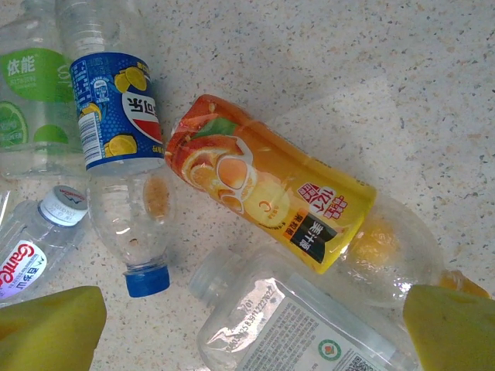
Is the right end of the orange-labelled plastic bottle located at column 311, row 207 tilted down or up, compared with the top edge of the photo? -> Down.
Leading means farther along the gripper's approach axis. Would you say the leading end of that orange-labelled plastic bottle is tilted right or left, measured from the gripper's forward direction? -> Left.
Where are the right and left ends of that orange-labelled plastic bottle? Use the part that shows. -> column 476, row 312 and column 178, row 122
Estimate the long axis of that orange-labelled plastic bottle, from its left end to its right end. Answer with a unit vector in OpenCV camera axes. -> x=0.82, y=0.53, z=-0.22
